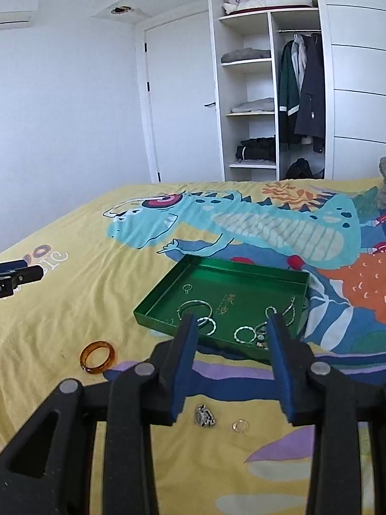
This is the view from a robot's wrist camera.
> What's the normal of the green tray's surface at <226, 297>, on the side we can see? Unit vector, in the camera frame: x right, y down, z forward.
x=-0.15, y=-0.84, z=-0.53
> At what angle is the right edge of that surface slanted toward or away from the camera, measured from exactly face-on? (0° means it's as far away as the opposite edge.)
Toward by 7°.
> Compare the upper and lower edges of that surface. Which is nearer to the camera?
Lower.
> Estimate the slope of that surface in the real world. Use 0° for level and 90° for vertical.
1°.
